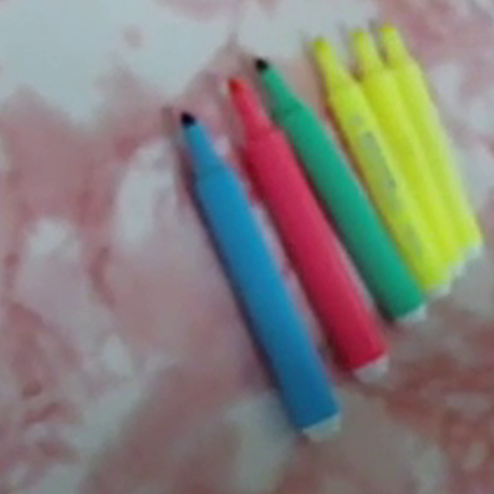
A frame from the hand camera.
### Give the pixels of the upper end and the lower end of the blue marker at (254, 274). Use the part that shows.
(184, 114) and (326, 436)

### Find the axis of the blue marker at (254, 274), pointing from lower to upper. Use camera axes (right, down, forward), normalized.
[-0.40, -0.91, 0.09]

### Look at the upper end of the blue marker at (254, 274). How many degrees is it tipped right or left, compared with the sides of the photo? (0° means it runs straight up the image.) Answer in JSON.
{"direction": "left", "degrees": 24}

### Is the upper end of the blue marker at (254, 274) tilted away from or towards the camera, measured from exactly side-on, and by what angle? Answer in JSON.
{"direction": "away", "degrees": 3}

